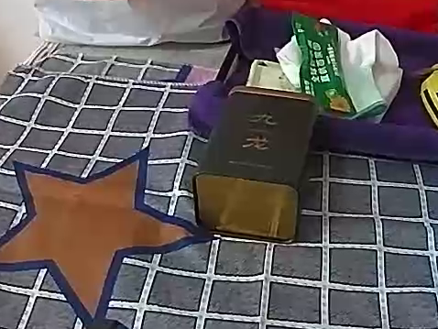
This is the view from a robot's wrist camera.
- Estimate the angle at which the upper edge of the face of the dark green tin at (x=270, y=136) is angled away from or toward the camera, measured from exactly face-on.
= away by 53°
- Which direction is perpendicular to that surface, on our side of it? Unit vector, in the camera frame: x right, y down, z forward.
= [-0.03, -0.76, -0.64]
